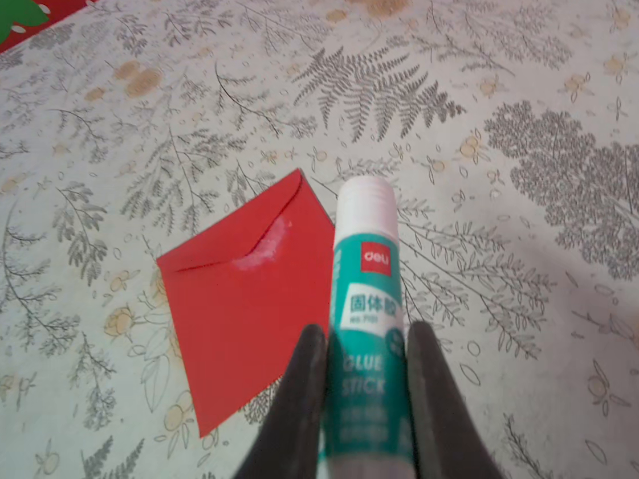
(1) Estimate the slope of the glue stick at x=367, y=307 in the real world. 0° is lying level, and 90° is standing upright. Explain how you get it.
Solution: Ends: upper x=367, y=176; lower x=366, y=478
Axis, lower to upper (right, down, forward): (0.10, -0.74, 0.67)
Up: (-0.28, -0.44, -0.86)
Result: 16°.
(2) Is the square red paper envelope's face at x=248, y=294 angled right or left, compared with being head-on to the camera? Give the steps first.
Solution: Normal (right, down, forward): (-0.27, -0.42, -0.87)
Result: Left.
